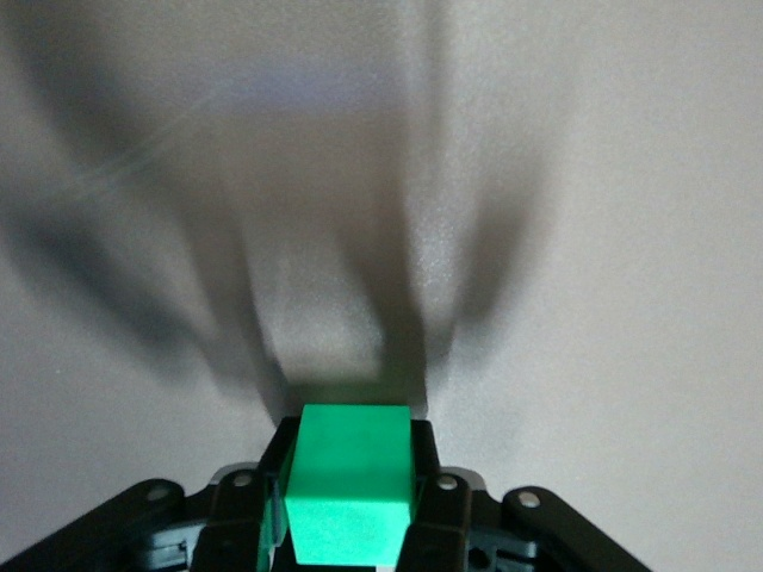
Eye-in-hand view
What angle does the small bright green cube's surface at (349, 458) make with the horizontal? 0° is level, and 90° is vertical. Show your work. Normal (right, down, forward): (0.02, -0.85, -0.53)
Up: (0.01, 0.53, -0.85)
Result: 90°.
